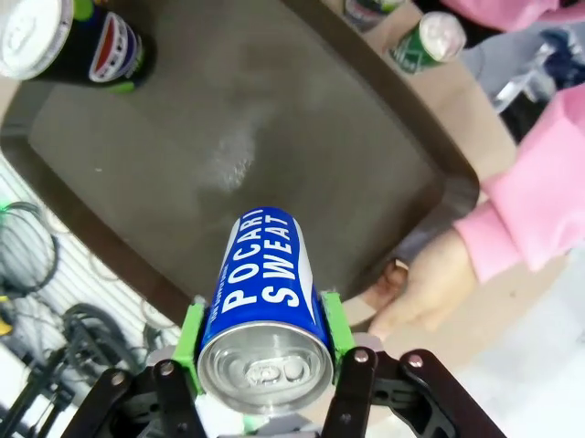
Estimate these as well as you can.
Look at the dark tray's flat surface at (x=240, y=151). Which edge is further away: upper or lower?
lower
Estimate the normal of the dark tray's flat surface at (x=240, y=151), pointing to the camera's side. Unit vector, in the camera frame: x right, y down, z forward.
(0.07, 0.36, -0.93)
